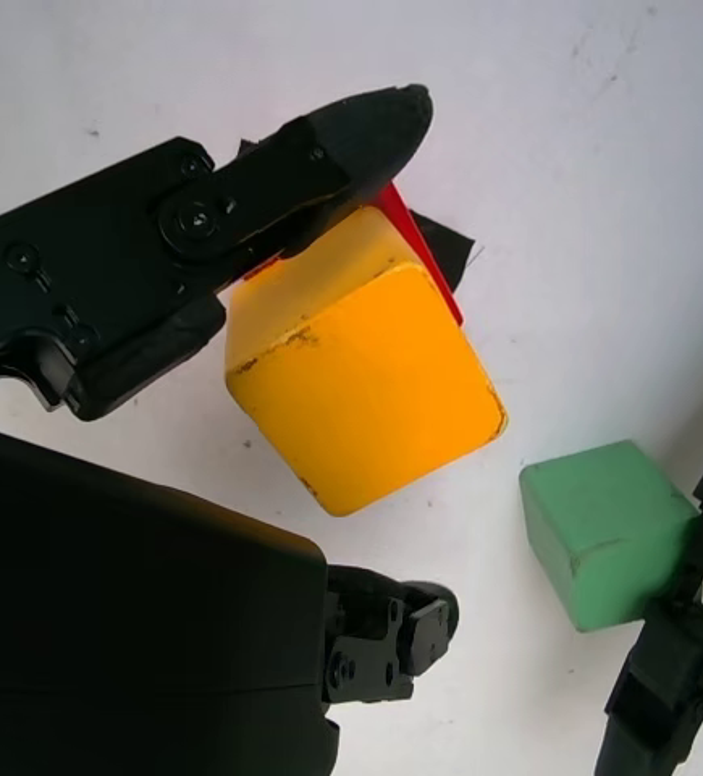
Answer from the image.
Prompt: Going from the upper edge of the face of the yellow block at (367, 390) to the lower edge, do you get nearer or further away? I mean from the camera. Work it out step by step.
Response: Normal (right, down, forward): x=0.15, y=0.47, z=-0.87
Result: Further away.

